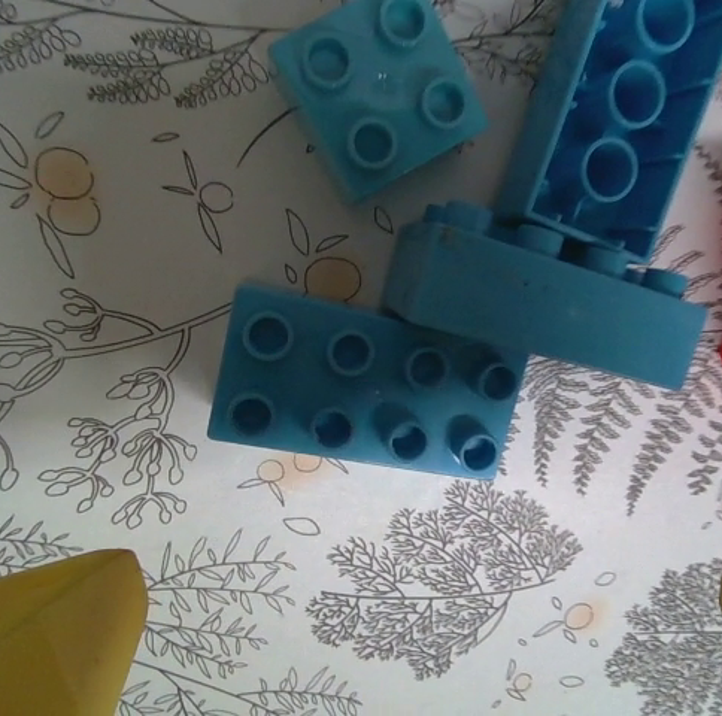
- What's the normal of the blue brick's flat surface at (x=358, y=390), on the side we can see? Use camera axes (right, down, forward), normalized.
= x=0.16, y=0.19, z=-0.97
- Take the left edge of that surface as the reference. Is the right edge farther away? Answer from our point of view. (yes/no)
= Yes
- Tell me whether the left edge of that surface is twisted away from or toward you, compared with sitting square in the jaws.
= Toward
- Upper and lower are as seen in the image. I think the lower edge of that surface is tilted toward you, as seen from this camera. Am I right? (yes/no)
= No
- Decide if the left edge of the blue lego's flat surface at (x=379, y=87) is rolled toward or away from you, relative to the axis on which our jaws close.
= Toward
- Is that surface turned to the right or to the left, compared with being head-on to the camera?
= Right
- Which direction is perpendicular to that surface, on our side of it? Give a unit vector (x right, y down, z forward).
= x=0.16, y=0.20, z=-0.97
